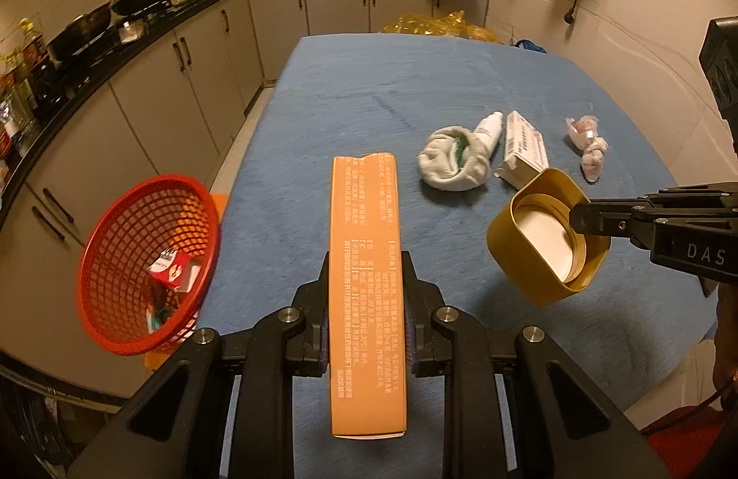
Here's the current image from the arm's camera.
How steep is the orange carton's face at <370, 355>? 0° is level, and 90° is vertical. 13°
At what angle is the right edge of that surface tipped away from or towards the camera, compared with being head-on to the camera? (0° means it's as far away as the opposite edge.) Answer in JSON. {"direction": "away", "degrees": 4}
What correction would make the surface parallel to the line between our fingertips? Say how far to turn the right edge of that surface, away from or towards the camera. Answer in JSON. {"turn": "towards", "degrees": 3}
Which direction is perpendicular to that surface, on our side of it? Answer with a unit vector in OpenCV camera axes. [0.07, -0.30, -0.95]
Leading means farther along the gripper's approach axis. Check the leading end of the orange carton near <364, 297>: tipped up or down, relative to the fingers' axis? up
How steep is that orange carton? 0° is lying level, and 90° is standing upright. 14°
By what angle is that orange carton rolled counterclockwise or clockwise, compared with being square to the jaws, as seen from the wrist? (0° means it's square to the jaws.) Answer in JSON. {"direction": "counterclockwise", "degrees": 2}
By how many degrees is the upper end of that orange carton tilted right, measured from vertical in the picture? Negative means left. -1
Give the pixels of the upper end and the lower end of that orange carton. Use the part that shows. <362, 153> and <367, 439>
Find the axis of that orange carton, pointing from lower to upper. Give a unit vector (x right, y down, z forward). [-0.02, -0.96, 0.27]
